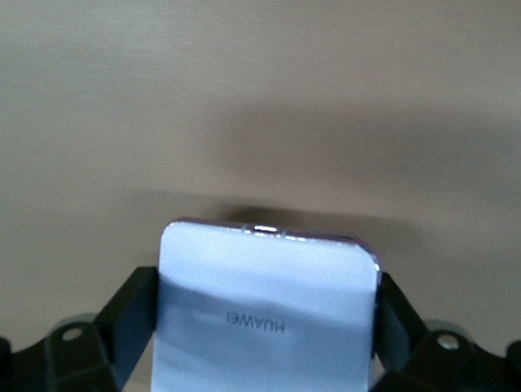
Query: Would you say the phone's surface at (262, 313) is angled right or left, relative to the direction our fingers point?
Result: Left.
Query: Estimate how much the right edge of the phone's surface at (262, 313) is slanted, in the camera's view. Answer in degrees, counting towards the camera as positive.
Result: 14
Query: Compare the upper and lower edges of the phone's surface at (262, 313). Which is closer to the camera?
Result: Upper.
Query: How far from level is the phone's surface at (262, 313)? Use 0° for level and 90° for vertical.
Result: 10 degrees.
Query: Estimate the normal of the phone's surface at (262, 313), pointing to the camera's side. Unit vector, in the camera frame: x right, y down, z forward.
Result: [-0.23, 0.16, -0.96]
